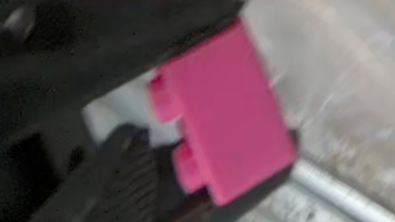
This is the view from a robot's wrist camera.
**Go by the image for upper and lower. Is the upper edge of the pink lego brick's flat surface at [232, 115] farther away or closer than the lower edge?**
closer

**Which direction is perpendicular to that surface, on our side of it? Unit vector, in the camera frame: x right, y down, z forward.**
[0.05, 0.24, -0.97]

